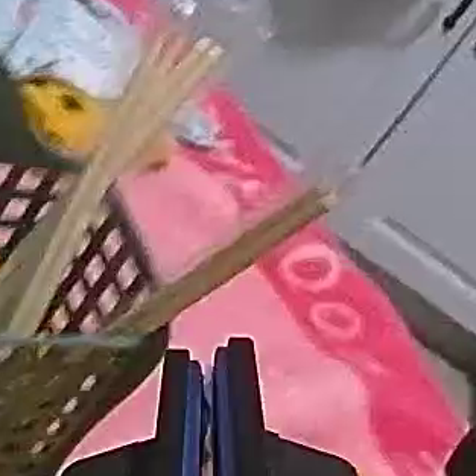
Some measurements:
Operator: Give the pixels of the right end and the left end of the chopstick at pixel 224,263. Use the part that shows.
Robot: 332,188 and 115,337
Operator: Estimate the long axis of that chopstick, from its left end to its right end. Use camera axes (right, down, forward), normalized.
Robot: (0.70, -0.49, -0.51)
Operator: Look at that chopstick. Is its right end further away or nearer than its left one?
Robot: nearer
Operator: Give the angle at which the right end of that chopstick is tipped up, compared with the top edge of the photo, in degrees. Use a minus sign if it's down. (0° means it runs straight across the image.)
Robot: 34
